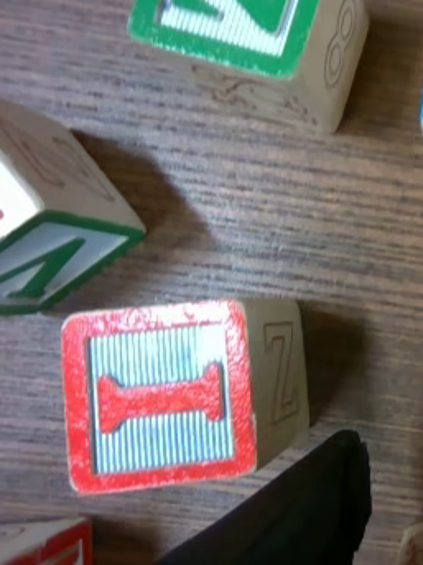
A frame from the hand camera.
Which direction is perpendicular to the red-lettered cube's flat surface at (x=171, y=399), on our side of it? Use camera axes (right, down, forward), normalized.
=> (-0.43, -0.02, -0.90)
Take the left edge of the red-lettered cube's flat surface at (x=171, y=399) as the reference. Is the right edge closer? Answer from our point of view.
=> Yes.
